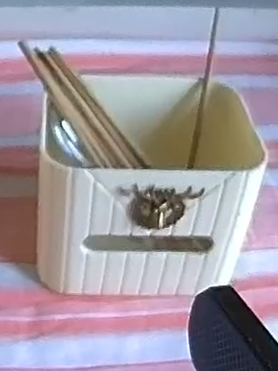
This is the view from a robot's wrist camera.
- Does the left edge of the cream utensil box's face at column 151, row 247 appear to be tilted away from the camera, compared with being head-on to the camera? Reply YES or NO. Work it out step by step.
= Normal (right, down, forward): [0.10, 0.63, -0.77]
Result: NO
